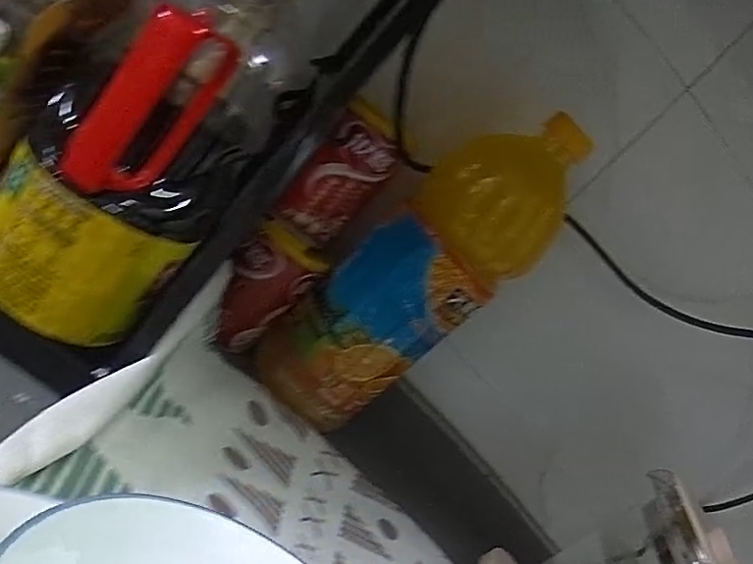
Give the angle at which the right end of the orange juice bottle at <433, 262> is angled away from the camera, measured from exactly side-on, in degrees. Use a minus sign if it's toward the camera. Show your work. Ends: right <577, 125>; left <281, 402>
Axis, left to right (right, down, forward): x=0.71, y=-0.68, z=-0.18
Result: -7
